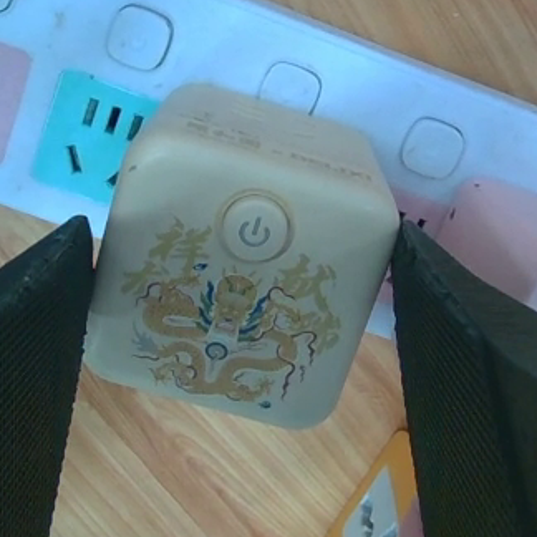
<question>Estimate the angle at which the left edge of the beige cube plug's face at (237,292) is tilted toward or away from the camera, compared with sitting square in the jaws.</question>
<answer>0°</answer>
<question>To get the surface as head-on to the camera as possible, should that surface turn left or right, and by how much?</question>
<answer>Turn it right by 3°</answer>
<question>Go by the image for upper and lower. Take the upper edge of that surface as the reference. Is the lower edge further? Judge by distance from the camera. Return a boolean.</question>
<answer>True</answer>
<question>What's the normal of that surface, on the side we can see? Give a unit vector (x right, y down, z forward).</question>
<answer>x=-0.01, y=0.41, z=-0.91</answer>
